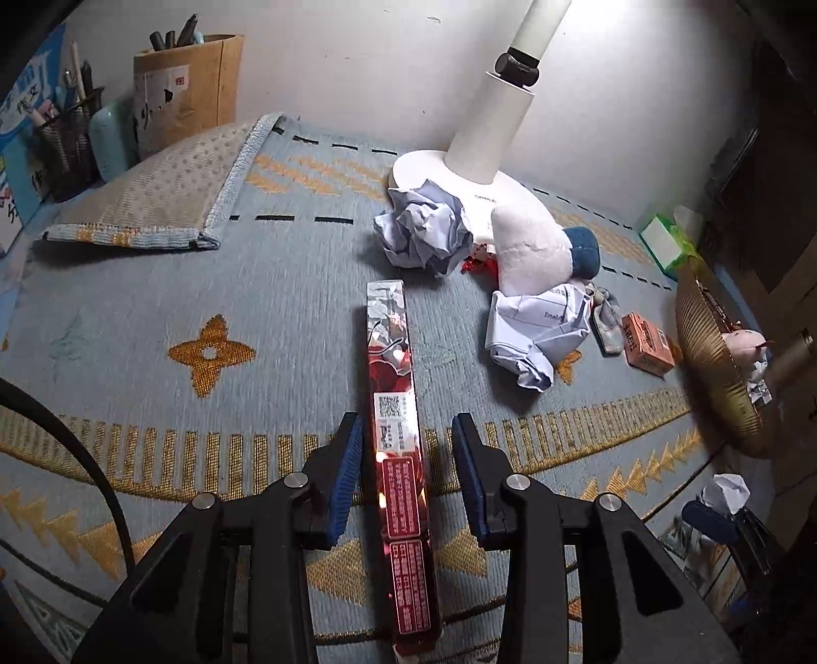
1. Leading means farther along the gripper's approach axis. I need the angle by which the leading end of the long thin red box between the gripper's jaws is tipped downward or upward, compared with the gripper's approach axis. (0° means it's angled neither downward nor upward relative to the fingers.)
Up by 45°.
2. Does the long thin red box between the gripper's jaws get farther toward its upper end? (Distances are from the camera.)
Yes.
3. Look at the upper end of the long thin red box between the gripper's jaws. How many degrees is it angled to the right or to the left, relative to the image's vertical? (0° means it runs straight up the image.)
Left by 6°.
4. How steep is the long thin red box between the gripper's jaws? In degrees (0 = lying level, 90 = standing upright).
1°.
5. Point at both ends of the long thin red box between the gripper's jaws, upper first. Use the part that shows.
column 384, row 281 and column 420, row 654
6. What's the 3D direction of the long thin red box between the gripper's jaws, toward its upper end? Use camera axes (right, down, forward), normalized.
(-0.10, -0.85, 0.52)
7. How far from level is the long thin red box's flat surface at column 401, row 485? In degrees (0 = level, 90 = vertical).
11°.
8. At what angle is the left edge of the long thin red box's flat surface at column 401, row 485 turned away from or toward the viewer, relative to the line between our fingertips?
Toward by 4°.
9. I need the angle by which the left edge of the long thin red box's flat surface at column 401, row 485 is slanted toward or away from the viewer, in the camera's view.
Toward by 4°.
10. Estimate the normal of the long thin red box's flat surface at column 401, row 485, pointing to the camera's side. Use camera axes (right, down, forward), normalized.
(0.10, -0.53, -0.85)
